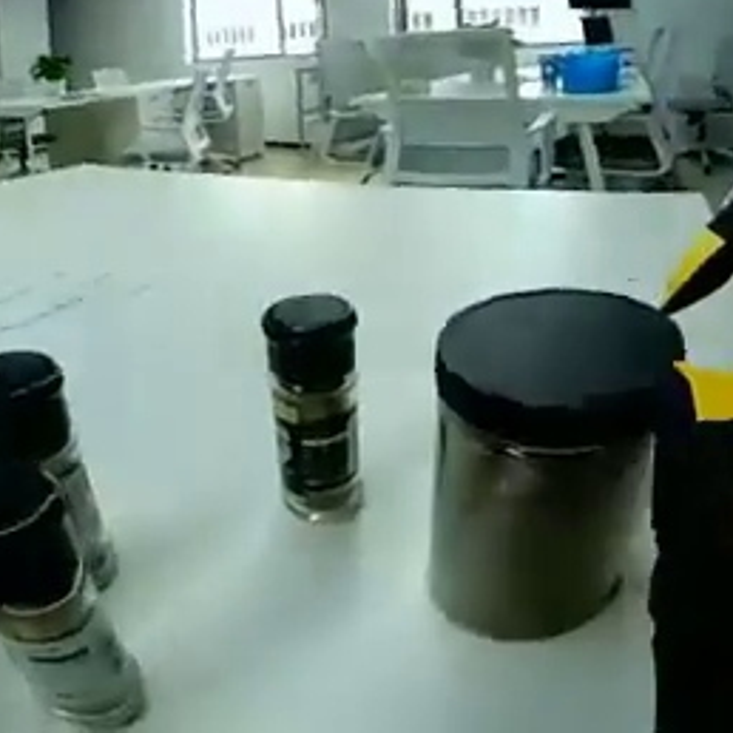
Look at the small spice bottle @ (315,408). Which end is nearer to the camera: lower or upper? The upper end.
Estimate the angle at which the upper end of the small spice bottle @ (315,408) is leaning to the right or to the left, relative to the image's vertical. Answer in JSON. {"direction": "left", "degrees": 4}
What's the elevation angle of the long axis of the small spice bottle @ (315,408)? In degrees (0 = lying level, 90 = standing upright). 89 deg.
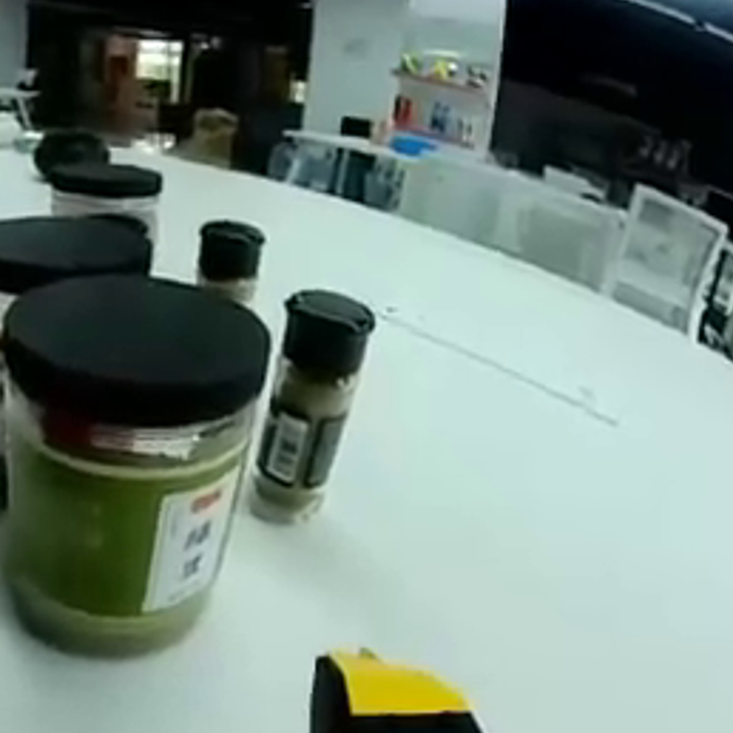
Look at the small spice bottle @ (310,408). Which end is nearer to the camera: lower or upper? The upper end.
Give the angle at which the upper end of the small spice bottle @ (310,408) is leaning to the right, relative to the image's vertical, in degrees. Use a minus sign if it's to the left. 16
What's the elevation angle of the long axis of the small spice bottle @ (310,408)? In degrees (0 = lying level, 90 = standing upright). 88 deg.
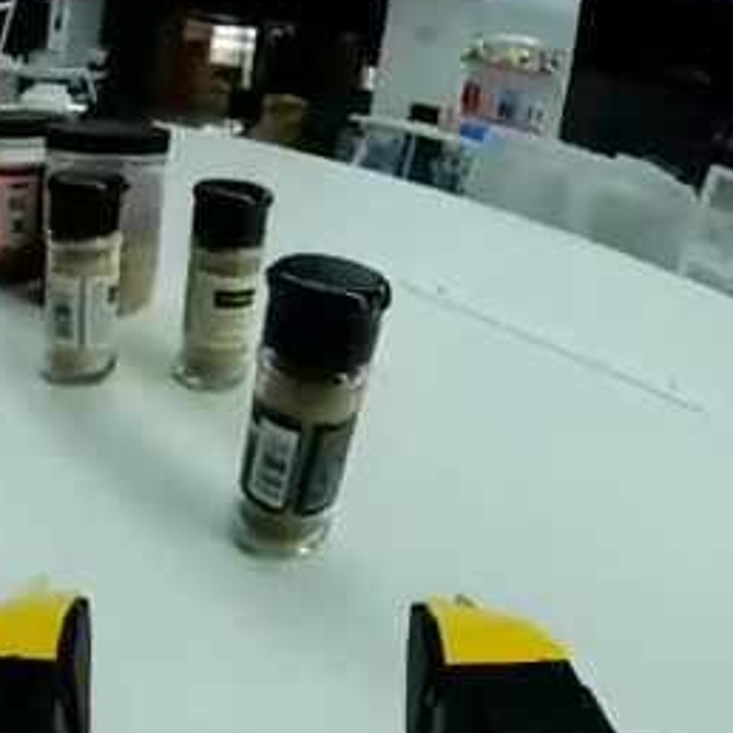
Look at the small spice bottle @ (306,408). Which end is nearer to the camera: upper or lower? The upper end.
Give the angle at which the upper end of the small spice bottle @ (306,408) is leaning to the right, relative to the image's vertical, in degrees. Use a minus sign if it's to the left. 12
